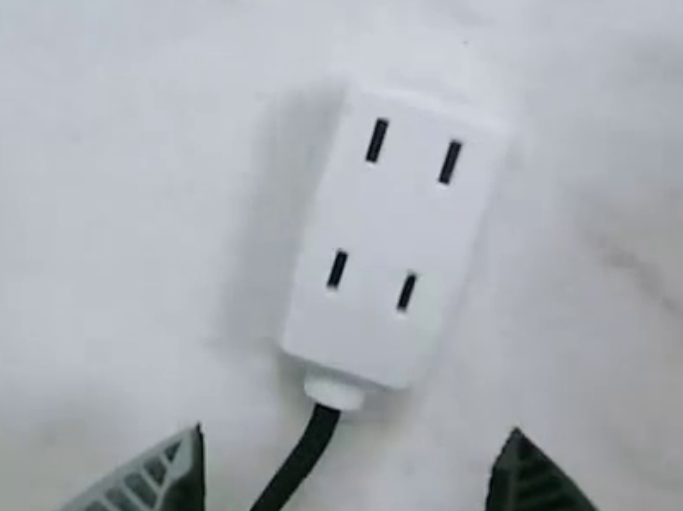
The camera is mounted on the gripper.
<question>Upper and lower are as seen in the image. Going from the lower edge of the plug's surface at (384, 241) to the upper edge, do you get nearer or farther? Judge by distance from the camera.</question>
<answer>nearer</answer>
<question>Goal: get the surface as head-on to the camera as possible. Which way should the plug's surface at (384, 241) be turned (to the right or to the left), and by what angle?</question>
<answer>turn it left by 8 degrees</answer>
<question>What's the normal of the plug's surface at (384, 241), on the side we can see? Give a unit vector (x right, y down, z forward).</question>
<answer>[0.08, 0.22, -0.97]</answer>
